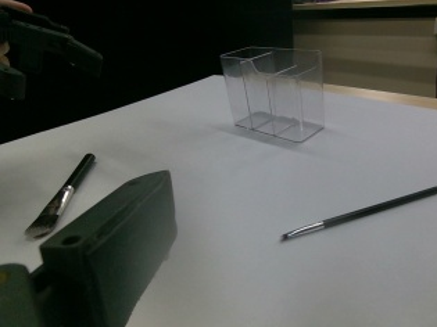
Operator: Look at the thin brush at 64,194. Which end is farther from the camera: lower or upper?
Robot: upper
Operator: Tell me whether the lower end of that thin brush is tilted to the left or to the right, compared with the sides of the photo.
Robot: left
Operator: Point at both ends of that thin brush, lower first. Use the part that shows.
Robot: 33,239 and 92,154
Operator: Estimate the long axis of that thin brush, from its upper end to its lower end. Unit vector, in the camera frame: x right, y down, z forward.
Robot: (0.03, 0.49, -0.87)
